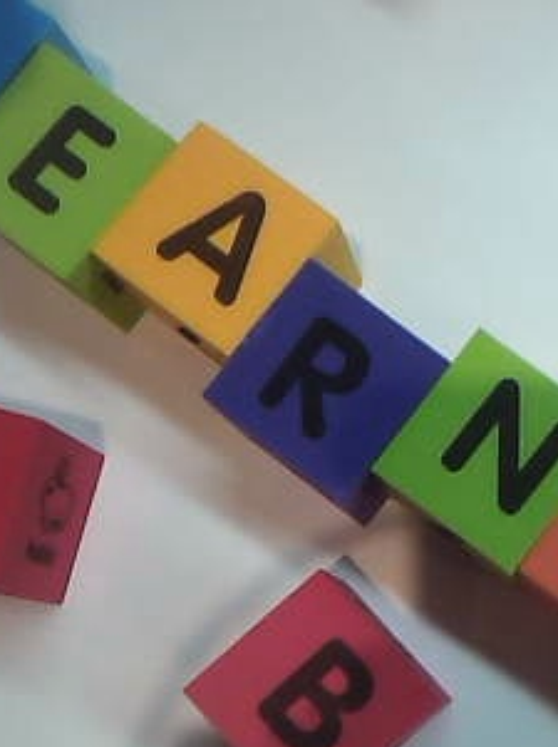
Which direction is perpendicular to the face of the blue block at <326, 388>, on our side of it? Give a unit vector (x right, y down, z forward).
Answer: (-0.20, -0.25, -0.95)
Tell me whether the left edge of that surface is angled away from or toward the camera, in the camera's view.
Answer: Away from the camera.
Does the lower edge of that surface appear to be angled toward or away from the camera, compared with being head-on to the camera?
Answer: Toward the camera.
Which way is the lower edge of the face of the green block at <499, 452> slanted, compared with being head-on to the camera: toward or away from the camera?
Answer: Toward the camera.
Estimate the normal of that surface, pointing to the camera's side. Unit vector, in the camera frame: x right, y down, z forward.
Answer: (-0.20, -0.26, -0.95)
